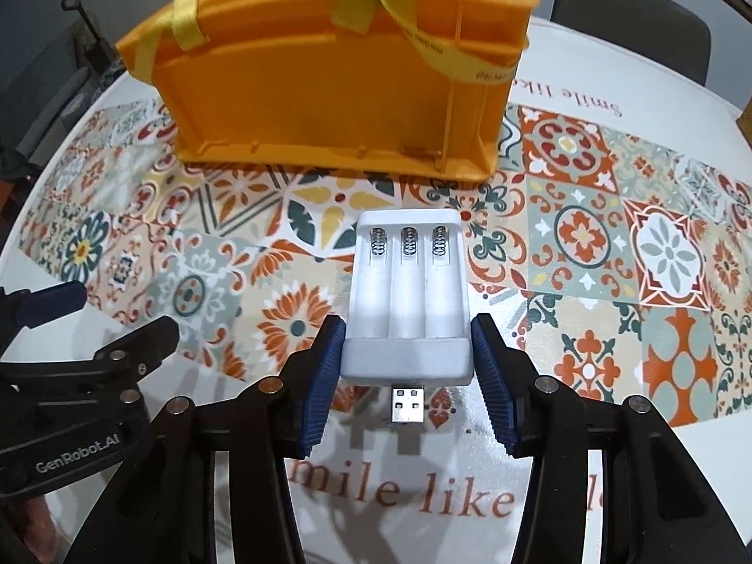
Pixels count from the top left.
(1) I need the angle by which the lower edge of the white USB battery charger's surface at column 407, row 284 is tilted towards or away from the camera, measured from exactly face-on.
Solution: Towards by 26 deg.
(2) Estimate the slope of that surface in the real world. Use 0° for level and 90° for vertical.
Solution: 4 deg.
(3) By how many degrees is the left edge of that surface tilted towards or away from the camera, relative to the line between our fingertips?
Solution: Away by 3 deg.
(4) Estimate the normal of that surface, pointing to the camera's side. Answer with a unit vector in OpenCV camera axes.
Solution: [-0.13, -0.44, -0.89]
